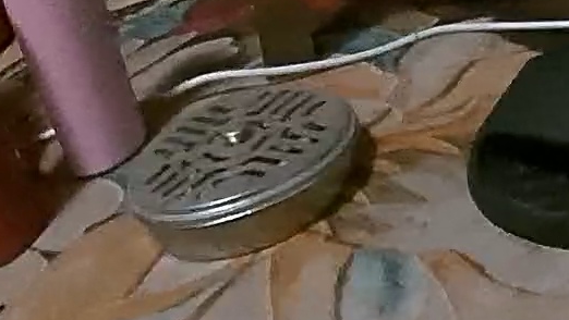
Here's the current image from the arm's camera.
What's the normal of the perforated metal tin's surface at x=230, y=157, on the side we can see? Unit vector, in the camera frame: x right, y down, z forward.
[-0.23, -0.82, -0.53]
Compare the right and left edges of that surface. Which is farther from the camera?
The left edge
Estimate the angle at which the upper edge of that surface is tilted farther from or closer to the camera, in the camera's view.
58° farther from the camera
